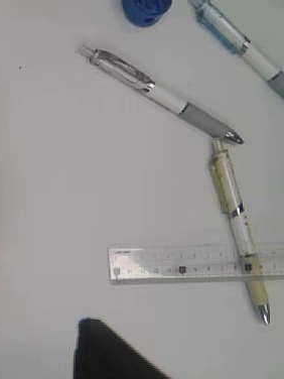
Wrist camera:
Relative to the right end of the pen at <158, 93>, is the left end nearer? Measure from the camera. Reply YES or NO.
YES

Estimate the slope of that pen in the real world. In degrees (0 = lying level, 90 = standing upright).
1 degree.

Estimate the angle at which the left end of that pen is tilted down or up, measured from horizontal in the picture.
32 degrees up.

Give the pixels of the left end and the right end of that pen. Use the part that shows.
<81, 44> and <240, 145>

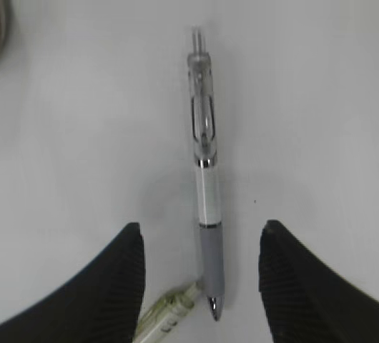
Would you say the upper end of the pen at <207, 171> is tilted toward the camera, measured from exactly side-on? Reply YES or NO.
YES

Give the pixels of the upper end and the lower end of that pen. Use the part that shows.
<198, 28> and <216, 320>

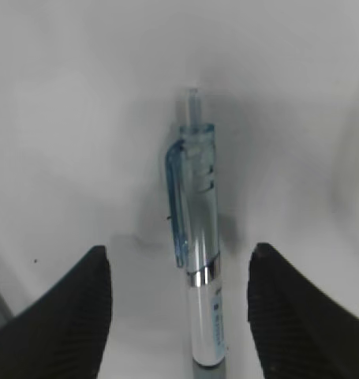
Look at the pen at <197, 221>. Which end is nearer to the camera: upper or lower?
Upper.

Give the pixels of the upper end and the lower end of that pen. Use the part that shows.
<187, 89> and <207, 367>

